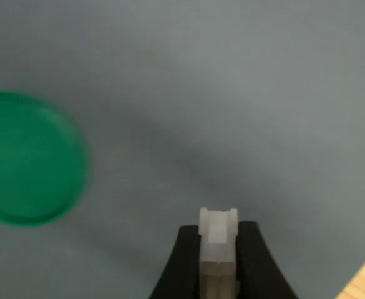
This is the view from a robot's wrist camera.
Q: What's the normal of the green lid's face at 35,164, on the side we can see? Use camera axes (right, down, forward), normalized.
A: (-0.06, 0.25, -0.97)
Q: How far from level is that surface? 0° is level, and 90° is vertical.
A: 1 deg
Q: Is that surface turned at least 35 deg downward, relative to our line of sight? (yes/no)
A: no
